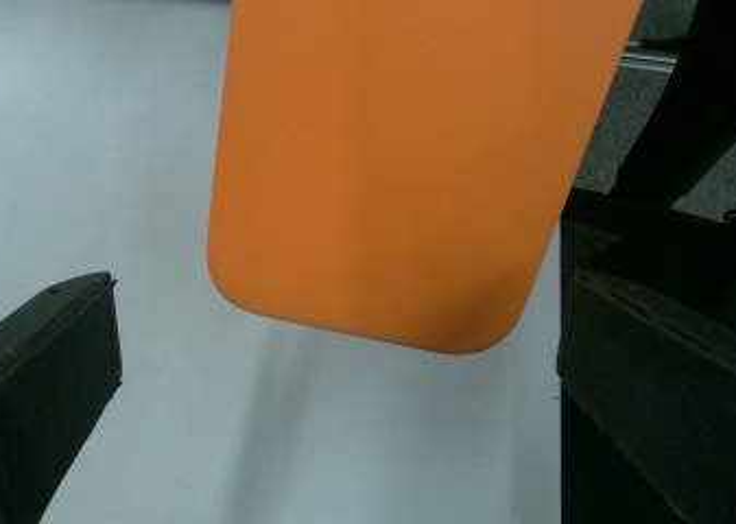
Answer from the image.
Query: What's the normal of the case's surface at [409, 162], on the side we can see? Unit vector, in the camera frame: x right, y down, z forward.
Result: [0.02, 0.34, -0.94]
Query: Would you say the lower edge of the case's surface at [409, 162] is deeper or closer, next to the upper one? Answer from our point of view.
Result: Deeper
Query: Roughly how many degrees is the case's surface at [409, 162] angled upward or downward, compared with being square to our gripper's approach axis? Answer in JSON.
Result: {"direction": "down", "degrees": 2}
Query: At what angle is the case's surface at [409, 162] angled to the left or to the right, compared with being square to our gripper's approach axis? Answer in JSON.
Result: {"direction": "left", "degrees": 7}
